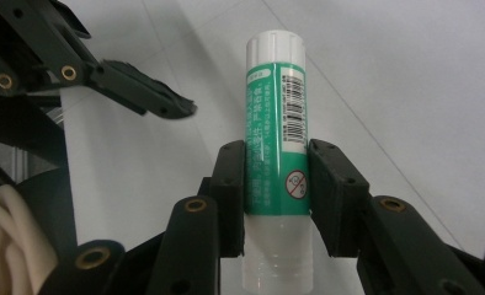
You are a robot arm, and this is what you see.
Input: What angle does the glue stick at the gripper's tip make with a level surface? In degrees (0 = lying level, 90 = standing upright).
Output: 13 degrees.
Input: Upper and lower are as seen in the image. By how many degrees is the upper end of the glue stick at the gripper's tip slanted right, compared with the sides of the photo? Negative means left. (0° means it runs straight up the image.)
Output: -1
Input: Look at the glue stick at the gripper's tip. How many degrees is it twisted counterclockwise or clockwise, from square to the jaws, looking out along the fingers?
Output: 1 degree counterclockwise.
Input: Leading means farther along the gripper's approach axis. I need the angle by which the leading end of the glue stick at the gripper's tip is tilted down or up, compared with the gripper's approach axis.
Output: 64 degrees up.
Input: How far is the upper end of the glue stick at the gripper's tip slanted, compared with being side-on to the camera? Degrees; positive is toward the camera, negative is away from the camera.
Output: -7
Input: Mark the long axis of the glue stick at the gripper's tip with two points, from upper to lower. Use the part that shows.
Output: x=276, y=30 and x=281, y=294
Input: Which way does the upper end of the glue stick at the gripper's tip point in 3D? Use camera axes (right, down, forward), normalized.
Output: (0.00, -0.99, 0.14)
